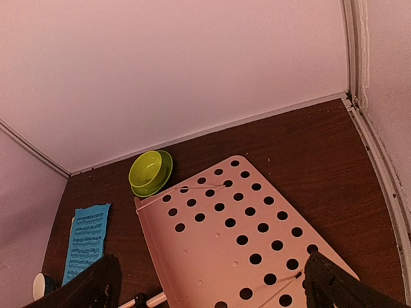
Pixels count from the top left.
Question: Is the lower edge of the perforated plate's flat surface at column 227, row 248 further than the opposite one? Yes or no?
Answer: no

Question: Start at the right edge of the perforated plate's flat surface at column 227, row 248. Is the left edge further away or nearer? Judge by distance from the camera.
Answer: further away

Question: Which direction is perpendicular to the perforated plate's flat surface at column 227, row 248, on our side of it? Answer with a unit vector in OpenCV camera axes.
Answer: [-0.21, -0.74, -0.63]

